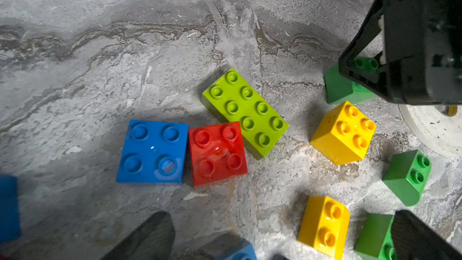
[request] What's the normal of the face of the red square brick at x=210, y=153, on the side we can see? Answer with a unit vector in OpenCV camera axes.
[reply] (0.20, -0.22, -0.95)
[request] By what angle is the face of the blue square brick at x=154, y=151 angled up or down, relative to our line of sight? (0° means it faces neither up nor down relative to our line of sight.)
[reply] Up by 8 degrees.
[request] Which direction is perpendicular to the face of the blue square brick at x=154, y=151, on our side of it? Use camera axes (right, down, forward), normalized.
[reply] (0.17, -0.21, -0.96)
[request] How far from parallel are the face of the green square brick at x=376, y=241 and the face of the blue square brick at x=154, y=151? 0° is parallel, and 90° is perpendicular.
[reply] 88 degrees.
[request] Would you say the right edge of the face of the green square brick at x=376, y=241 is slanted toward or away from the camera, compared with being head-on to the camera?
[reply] Toward.
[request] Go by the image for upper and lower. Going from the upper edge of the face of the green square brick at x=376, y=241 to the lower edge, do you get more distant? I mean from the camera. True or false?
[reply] False.
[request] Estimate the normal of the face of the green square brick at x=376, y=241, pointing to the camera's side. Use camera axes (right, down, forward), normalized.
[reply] (-0.75, -0.66, 0.05)
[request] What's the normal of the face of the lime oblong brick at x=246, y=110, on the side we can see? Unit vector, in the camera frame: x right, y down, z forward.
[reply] (0.12, -0.24, -0.96)
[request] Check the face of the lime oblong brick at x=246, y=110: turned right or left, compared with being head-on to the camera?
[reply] Right.
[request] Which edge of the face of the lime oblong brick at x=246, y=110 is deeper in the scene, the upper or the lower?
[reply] Upper.
